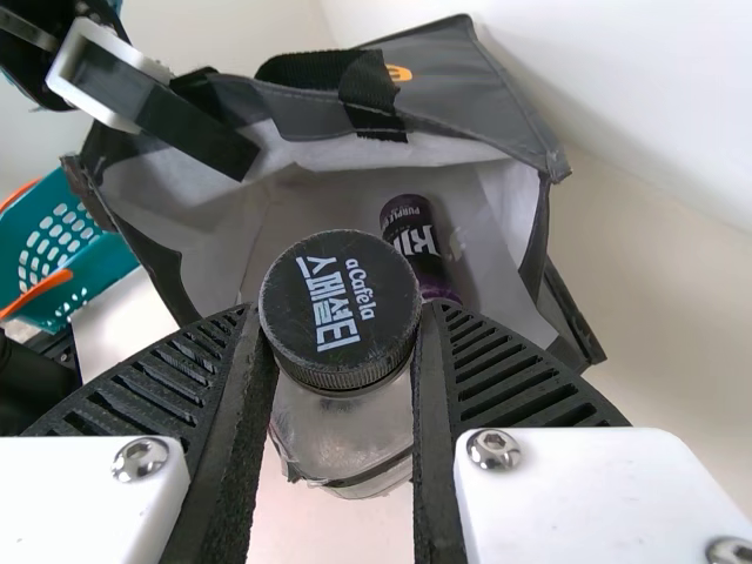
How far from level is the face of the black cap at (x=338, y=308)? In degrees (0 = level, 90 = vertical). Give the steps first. Normal (right, down, forward): [-0.03, -0.52, -0.85]
Up: [-0.28, -0.55, -0.78]
Result: 15 degrees
